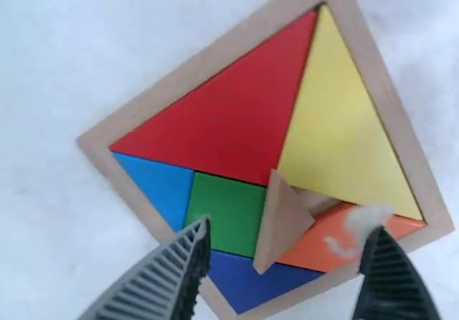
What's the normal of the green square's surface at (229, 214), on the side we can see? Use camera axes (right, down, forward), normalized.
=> [-0.03, 0.31, -0.95]
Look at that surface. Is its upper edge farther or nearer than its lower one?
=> Nearer.
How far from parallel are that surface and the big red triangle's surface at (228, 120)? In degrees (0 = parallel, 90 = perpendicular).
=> 2°.
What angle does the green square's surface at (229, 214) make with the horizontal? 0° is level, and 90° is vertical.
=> 1°.
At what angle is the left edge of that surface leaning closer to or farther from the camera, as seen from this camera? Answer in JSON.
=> {"direction": "farther", "degrees": 2}
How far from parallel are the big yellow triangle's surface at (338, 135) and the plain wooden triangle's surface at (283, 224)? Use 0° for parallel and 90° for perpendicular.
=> 14°.
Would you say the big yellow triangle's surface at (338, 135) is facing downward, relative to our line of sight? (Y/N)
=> Y
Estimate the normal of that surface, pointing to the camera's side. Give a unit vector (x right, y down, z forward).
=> [0.03, 0.28, -0.96]
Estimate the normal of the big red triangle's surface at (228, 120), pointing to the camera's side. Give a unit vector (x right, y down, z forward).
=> [-0.02, 0.28, -0.96]
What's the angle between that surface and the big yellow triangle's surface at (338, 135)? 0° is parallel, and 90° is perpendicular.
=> 3°.
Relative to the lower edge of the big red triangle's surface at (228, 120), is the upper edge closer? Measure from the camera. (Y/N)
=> Y
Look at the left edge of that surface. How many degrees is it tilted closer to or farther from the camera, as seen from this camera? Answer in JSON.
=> {"direction": "farther", "degrees": 1}
